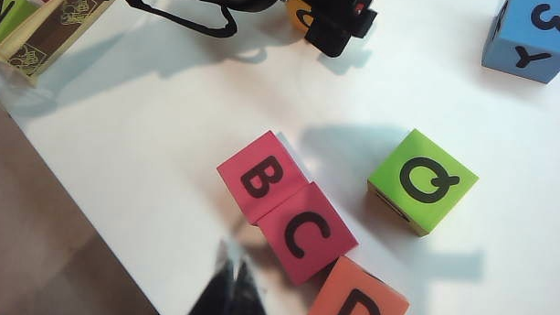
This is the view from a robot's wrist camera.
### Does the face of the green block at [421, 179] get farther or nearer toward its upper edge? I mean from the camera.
Farther.

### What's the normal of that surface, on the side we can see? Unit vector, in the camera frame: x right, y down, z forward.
(-0.20, -0.21, -0.96)

